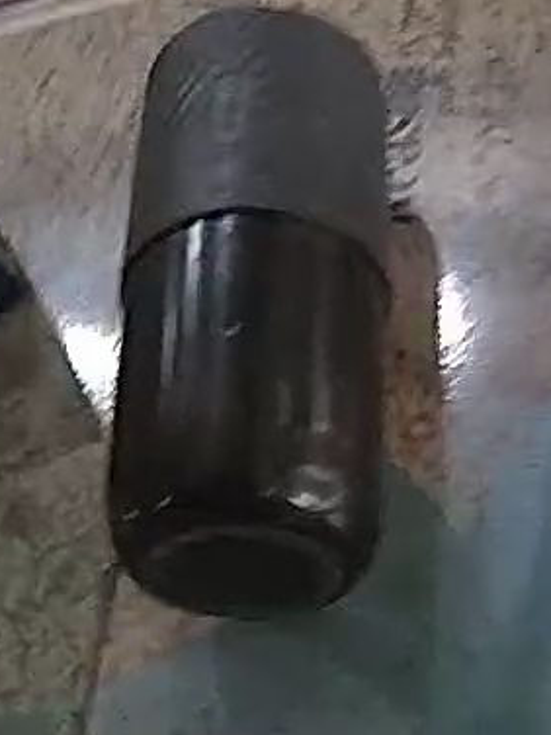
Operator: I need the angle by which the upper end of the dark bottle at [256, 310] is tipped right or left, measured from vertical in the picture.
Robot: Right by 2 degrees
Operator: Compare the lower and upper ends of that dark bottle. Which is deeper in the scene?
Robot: Upper
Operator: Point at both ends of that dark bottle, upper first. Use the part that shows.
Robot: [267, 9] and [247, 614]
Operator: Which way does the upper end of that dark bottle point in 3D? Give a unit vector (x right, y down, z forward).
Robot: [0.02, -0.85, 0.52]
